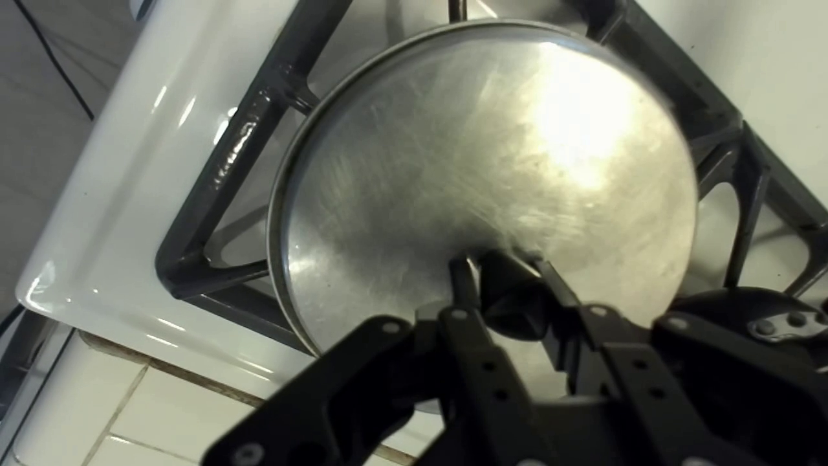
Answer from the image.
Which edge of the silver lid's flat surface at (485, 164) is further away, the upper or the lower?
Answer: lower
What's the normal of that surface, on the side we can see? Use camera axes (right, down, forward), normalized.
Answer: (0.07, 0.35, -0.93)
